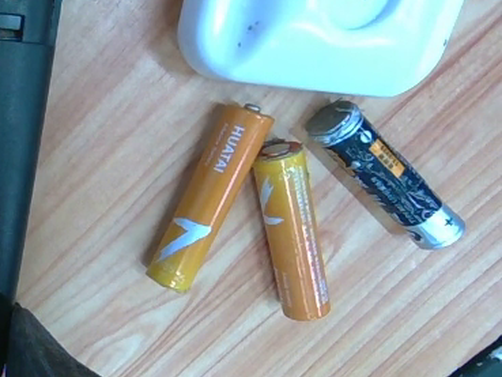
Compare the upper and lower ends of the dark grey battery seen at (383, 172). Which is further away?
Lower

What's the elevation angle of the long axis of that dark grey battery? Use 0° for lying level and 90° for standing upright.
0 deg

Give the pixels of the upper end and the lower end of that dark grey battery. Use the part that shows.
(322, 106) and (450, 244)

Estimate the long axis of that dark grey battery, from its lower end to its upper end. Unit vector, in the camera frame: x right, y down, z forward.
x=-0.58, y=-0.64, z=-0.50

